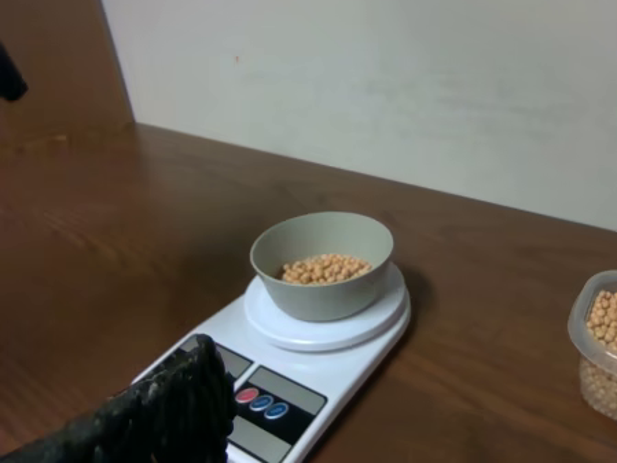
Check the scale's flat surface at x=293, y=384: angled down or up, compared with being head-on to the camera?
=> up
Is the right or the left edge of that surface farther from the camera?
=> left
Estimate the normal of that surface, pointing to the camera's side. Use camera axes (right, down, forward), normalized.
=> (-0.15, -0.84, -0.53)
